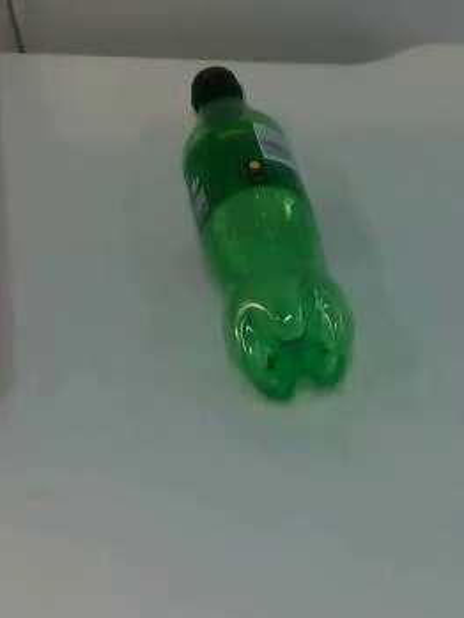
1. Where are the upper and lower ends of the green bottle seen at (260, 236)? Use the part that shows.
(209, 68) and (308, 392)
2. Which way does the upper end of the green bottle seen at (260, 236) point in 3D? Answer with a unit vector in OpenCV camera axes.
[-0.19, -0.72, 0.67]
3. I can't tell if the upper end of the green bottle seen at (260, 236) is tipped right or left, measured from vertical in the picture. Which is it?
Left
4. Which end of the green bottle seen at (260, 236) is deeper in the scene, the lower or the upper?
Upper
